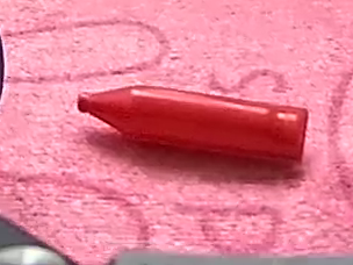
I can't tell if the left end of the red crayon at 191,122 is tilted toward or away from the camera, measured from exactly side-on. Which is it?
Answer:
away
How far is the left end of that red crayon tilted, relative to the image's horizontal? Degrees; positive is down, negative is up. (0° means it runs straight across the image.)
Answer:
-9
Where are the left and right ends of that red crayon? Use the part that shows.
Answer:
78,101 and 304,138
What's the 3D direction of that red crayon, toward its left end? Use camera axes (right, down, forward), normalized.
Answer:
(-0.97, -0.16, 0.19)
